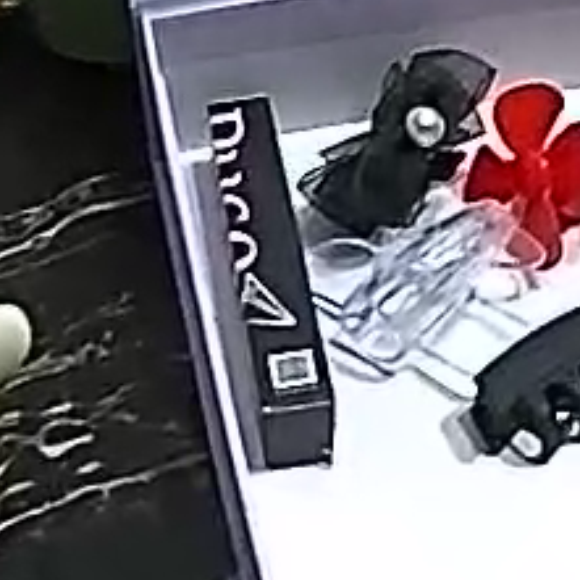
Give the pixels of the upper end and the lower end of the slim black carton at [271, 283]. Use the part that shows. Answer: [235, 98] and [307, 468]
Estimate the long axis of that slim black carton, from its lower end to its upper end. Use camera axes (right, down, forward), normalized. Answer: [-0.15, -0.73, 0.67]
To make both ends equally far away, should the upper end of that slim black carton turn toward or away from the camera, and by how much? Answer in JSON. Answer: {"turn": "toward", "degrees": 43}
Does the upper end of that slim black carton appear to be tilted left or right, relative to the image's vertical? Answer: left
